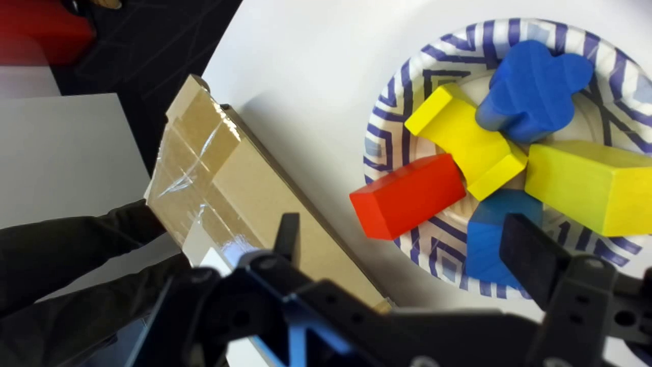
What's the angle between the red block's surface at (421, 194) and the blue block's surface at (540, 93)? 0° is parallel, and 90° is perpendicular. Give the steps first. Normal (right, down, forward): x=0.35, y=0.07, z=-0.93
Other normal: x=-0.32, y=0.07, z=-0.94
Result: 39°
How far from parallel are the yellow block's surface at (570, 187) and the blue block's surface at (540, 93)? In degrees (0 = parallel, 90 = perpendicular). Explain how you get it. Normal (right, down, forward): x=-1.00, y=0.06, z=-0.02
Other normal: x=-0.32, y=0.07, z=-0.94
Result: 70°
